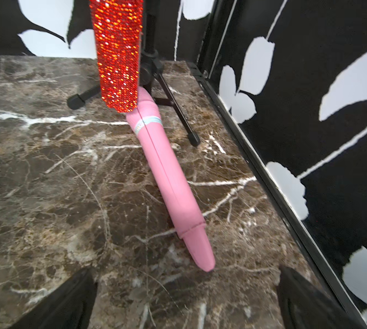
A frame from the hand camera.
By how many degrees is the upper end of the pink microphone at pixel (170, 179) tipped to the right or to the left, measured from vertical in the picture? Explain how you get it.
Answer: Ends: upper (132, 89); lower (209, 271)
Result: 23° left
